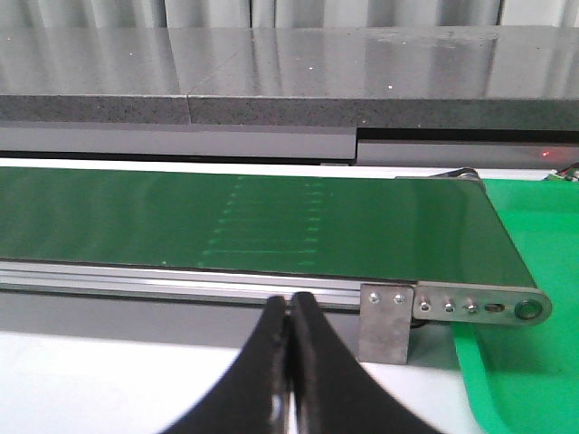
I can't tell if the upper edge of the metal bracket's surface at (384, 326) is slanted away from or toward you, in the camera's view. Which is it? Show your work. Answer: Normal (right, down, forward): (-0.17, 0.50, -0.85)
Result: Toward me.
